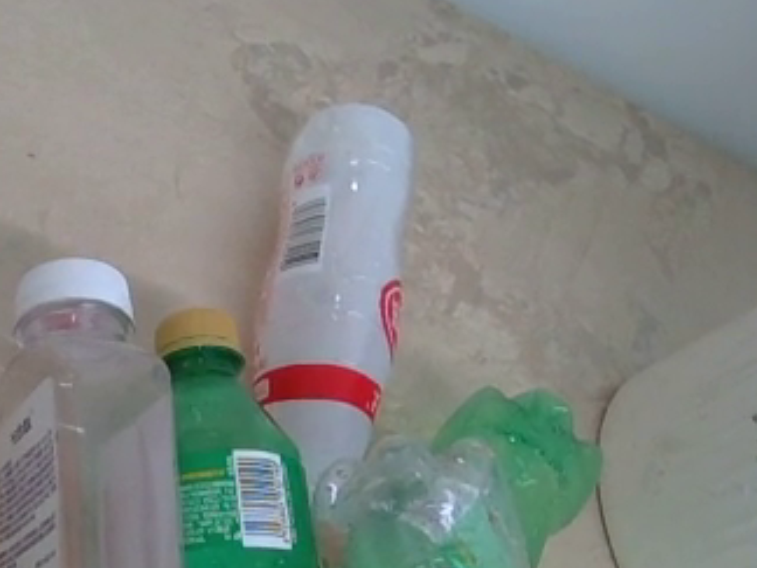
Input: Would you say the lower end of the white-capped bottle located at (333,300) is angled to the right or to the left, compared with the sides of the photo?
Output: left
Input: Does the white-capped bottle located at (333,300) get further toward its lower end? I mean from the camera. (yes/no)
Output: no
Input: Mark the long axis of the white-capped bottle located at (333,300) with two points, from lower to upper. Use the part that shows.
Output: (302,483) and (366,105)
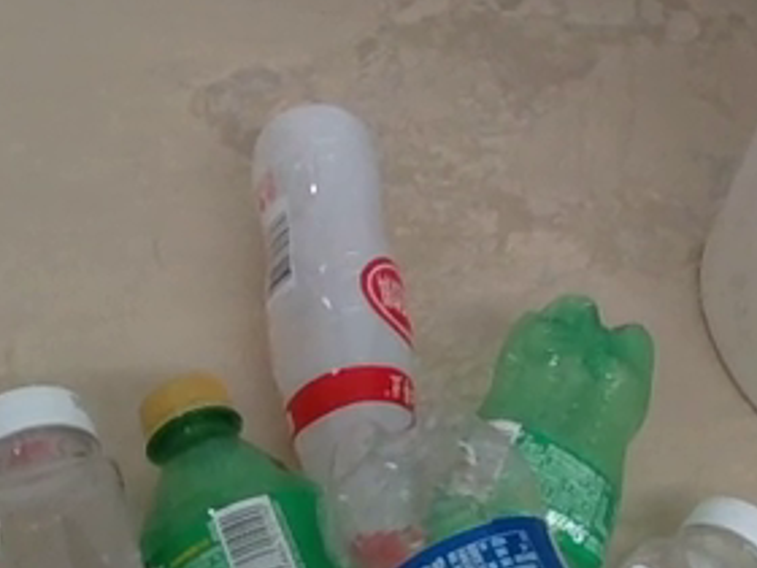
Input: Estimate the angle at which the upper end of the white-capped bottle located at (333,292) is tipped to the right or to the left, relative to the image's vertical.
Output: 7° left
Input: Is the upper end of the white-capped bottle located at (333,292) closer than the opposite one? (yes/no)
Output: no
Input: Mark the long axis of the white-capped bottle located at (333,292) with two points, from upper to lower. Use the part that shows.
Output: (311,105) and (356,481)
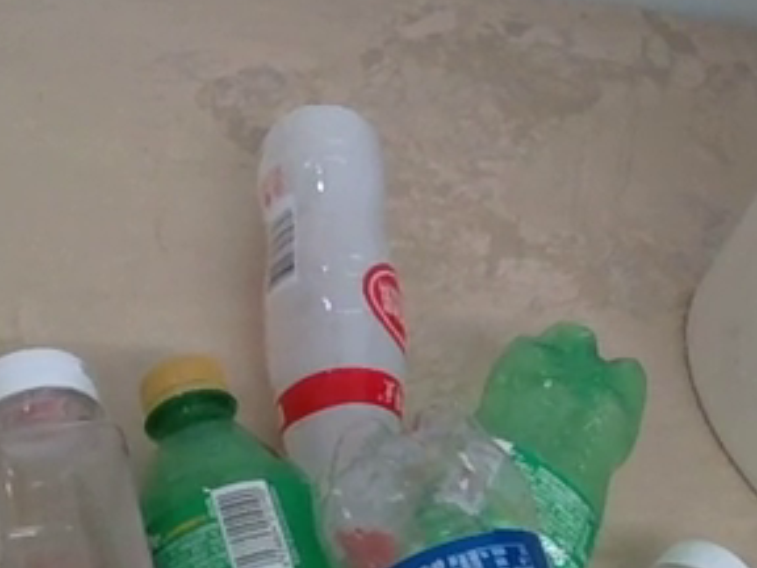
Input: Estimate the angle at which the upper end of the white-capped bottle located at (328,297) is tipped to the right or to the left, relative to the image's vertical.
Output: 2° left
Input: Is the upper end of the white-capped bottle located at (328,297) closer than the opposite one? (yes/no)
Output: no
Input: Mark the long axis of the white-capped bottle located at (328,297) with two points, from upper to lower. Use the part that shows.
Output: (322,106) and (335,484)
